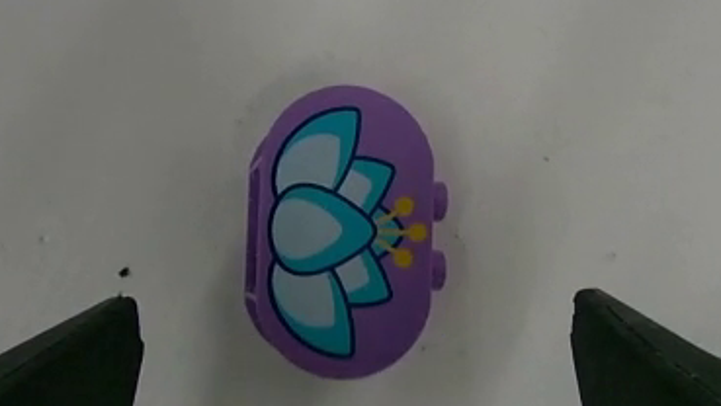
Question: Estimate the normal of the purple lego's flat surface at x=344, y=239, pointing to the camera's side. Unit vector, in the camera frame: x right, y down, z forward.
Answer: [0.23, -0.08, -0.97]

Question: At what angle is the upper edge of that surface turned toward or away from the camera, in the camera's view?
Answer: 2 degrees away from the camera

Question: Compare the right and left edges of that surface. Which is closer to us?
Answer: the left edge

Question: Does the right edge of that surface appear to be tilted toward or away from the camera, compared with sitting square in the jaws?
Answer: away from the camera

